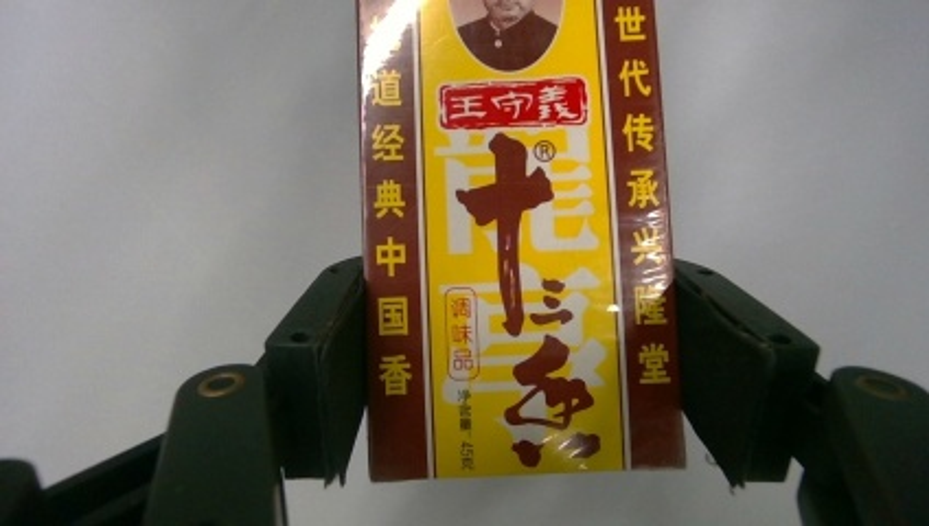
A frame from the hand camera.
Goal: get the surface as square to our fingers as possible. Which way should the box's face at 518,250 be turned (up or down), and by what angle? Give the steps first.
Normal (right, down, forward): [-0.01, -0.05, -1.00]
Fingers: [0.00, -0.30, 0.95]
Result: Turn it 21 degrees down.

